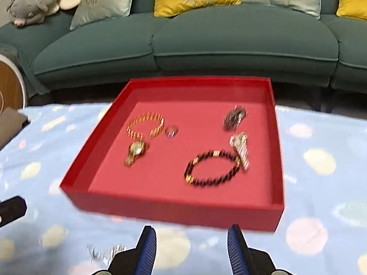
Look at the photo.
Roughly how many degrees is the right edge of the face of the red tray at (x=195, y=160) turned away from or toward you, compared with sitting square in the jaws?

7° toward

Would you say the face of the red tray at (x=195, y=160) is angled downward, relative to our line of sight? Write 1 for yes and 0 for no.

0

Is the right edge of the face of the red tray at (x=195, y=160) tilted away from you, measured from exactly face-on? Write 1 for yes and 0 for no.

0

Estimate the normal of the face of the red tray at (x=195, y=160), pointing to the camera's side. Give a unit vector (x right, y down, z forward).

(-0.14, -0.75, -0.65)

